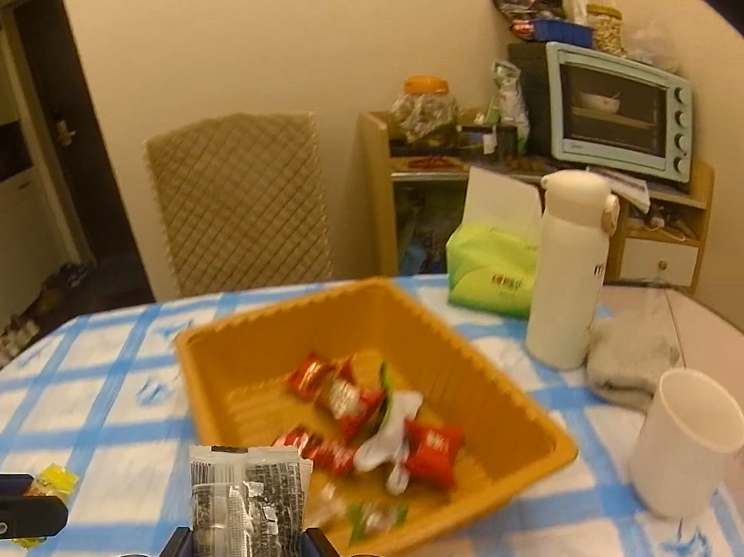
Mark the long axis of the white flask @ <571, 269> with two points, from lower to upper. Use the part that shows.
<551, 366> and <582, 171>

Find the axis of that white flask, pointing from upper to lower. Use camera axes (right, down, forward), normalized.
(0.02, 0.91, 0.42)

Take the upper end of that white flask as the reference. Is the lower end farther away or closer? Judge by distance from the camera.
Farther away.

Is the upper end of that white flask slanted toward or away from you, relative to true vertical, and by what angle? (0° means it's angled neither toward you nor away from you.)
Away from me by 1 degree.

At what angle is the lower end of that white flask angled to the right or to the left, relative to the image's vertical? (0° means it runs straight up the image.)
To the left by 9 degrees.

